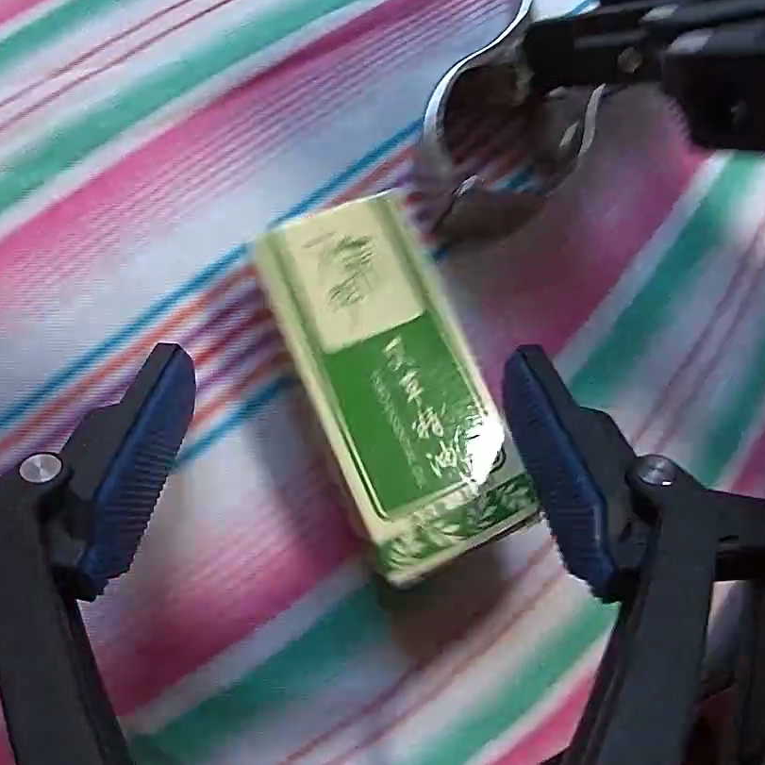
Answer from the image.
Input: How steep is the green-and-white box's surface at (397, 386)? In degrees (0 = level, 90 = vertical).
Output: 2°
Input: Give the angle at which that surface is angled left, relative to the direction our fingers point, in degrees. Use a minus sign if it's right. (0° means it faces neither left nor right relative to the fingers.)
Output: -9
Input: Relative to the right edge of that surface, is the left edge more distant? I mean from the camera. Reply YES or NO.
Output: NO
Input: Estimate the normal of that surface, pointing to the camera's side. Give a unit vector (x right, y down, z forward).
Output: [0.19, -0.08, -0.98]
